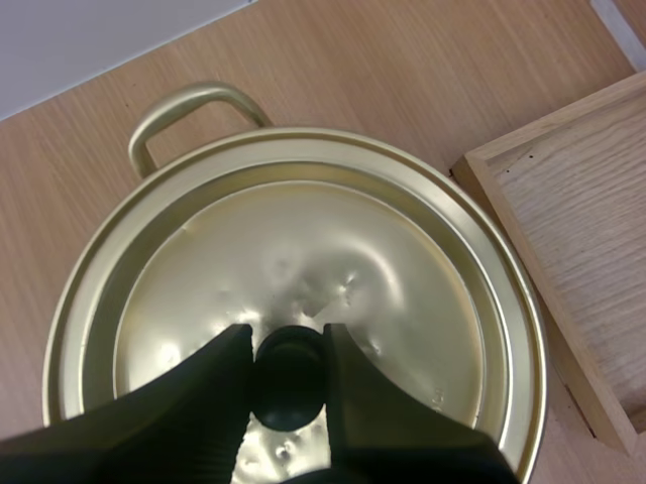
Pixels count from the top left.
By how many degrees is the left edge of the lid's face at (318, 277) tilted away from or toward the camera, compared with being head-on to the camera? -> 2° away
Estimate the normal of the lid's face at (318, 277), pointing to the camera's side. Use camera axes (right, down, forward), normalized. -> [-0.03, -0.06, -1.00]
